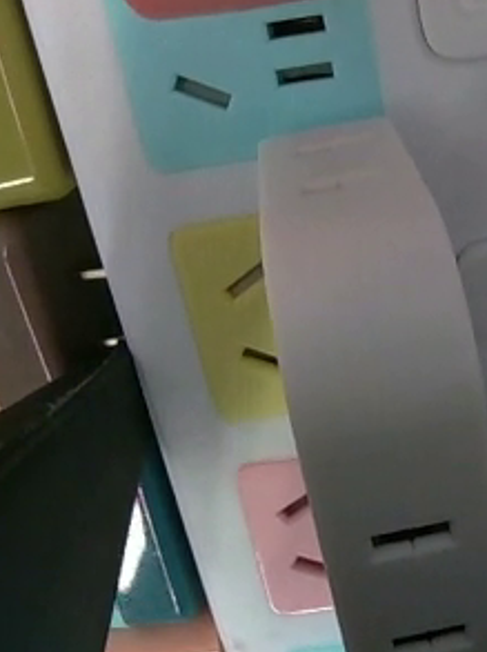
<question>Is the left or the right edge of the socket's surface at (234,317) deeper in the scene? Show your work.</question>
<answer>Normal (right, down, forward): x=-0.18, y=0.42, z=-0.89
Result: left</answer>
